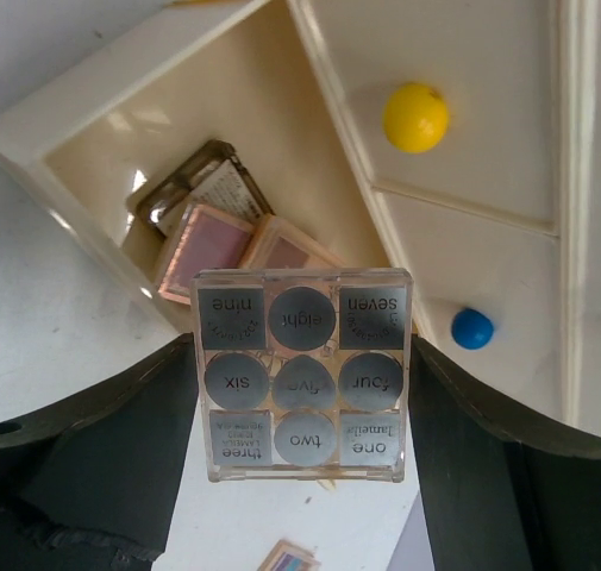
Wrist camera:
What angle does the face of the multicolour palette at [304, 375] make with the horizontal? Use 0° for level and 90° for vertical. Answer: 46 degrees
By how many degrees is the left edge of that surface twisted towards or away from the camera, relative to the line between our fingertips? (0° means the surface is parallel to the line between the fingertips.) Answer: 0 degrees
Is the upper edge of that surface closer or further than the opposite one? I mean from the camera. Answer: Closer
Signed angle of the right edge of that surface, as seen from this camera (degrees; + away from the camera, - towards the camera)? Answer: -3
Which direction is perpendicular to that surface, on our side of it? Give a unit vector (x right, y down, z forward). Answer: (-0.05, 0.12, -0.99)
